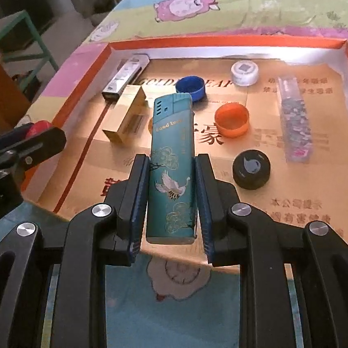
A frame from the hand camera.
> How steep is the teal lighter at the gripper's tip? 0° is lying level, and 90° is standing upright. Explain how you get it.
Ends: upper (172, 93); lower (171, 244)
Axis, lower to upper (right, down, forward): (0.00, -0.93, 0.37)
Up: (-0.23, -0.47, -0.85)
Result: 7 degrees
